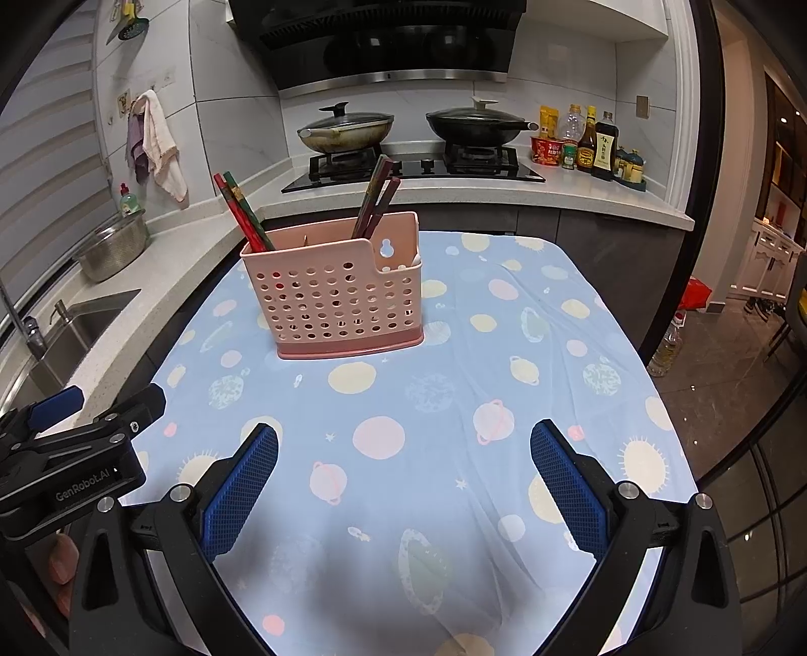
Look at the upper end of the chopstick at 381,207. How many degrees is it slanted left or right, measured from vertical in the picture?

Right by 28 degrees.

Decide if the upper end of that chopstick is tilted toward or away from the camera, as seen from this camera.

Toward the camera.

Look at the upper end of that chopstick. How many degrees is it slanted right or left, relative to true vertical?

Right by 28 degrees.

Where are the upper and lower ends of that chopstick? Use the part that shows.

397,177 and 365,238

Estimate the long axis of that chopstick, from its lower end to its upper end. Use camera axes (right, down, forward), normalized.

[0.42, -0.49, -0.76]

